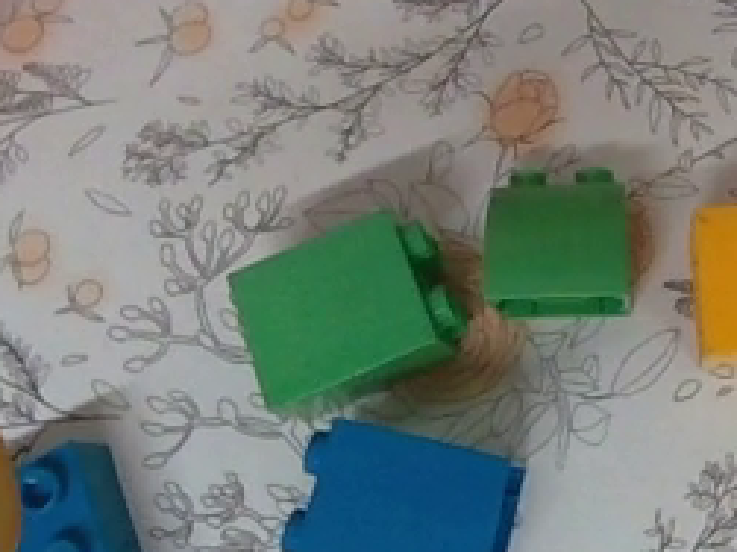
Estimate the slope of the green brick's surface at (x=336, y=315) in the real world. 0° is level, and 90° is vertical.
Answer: 1 deg
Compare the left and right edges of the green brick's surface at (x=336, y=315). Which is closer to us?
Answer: The right edge
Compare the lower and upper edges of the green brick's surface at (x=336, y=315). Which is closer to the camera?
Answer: The lower edge
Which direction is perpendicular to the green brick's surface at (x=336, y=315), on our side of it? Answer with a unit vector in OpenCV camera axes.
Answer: x=-0.24, y=-0.17, z=-0.96
